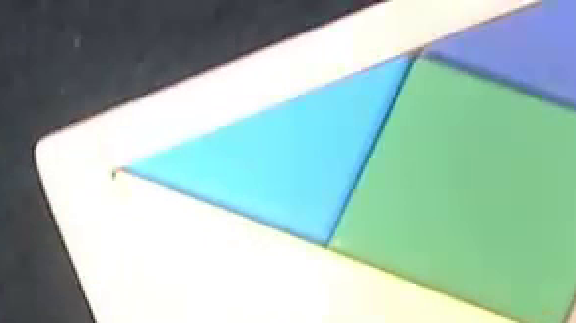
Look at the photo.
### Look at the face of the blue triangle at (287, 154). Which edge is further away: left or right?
Right.

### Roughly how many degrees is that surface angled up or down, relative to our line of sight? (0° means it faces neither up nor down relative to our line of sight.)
27° up.

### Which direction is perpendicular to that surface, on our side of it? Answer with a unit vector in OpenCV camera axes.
[0.15, -0.44, -0.89]

